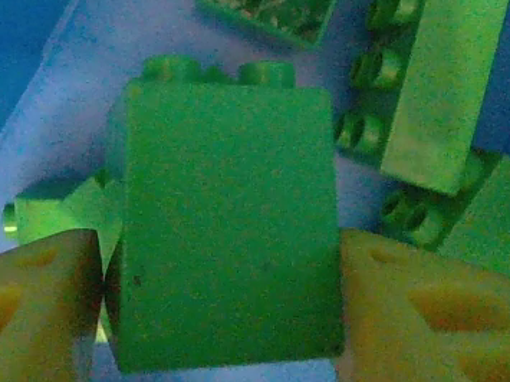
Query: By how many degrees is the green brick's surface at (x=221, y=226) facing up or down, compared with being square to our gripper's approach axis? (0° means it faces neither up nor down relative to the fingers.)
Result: 41 degrees up
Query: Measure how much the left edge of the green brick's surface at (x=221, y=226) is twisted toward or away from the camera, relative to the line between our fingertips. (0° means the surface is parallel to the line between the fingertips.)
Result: 12 degrees toward
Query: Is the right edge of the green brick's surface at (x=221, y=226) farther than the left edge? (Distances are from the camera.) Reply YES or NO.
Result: YES
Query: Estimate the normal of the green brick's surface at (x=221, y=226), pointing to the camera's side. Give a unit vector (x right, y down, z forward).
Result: (0.29, -0.01, -0.96)
